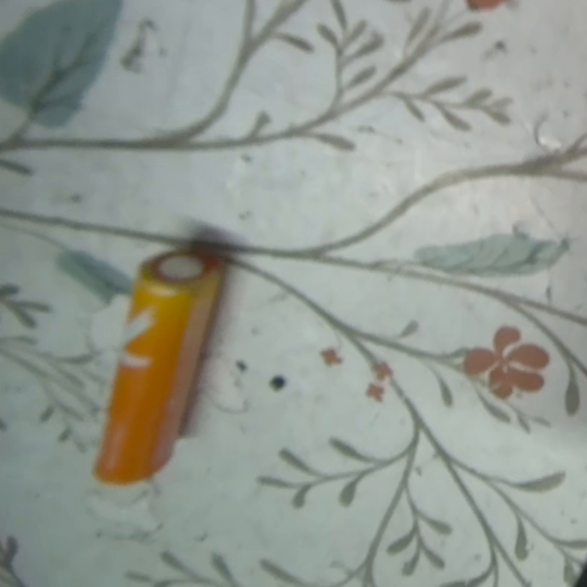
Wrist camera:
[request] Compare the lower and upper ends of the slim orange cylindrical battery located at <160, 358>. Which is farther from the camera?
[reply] Lower.
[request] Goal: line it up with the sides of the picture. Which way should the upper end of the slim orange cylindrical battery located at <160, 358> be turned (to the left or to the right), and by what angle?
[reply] Turn it left by 15 degrees.
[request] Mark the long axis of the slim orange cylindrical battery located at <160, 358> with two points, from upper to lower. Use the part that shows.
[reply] <188, 250> and <128, 483>
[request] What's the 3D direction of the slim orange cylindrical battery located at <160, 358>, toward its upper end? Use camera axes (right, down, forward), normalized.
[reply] x=0.15, y=-0.77, z=-0.62
